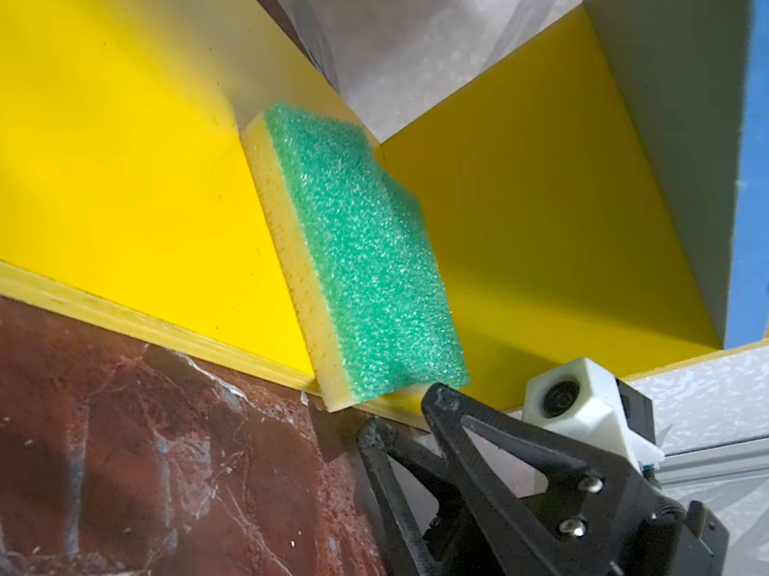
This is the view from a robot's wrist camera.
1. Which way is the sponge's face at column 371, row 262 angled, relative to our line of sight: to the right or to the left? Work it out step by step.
Normal (right, down, forward): [0.84, -0.39, -0.37]
Result: right
